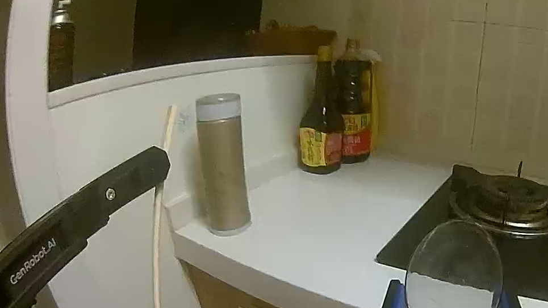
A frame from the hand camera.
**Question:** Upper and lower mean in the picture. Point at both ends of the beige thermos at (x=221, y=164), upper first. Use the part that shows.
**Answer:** (x=217, y=94) and (x=230, y=235)

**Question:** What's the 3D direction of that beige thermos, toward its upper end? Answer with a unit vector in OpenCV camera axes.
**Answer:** x=-0.05, y=-0.96, z=-0.28

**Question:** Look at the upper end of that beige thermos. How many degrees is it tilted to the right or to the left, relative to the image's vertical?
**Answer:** left by 5°

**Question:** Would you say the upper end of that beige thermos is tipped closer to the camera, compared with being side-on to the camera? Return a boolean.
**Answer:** true

